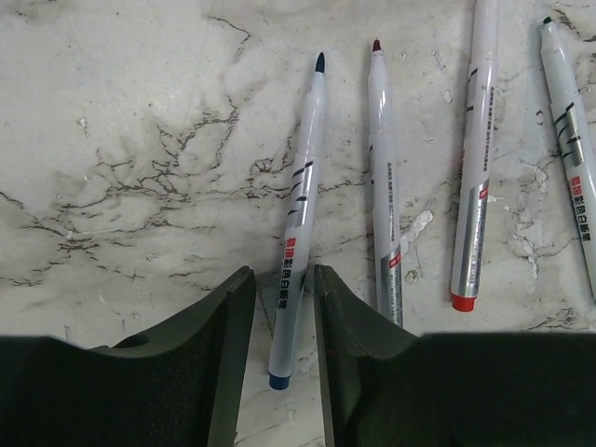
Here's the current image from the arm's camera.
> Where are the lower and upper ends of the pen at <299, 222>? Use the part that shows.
<278, 389> and <321, 53>
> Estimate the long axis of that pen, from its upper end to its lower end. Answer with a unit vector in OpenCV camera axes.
x=-0.12, y=0.98, z=0.13
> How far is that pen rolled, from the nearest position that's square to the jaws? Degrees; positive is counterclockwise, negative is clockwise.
-10
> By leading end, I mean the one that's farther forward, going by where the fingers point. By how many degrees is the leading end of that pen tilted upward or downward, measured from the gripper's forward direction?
up by 48 degrees
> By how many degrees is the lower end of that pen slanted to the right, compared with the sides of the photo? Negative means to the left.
-7
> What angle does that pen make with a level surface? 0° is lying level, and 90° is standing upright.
5 degrees
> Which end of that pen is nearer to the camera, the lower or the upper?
upper
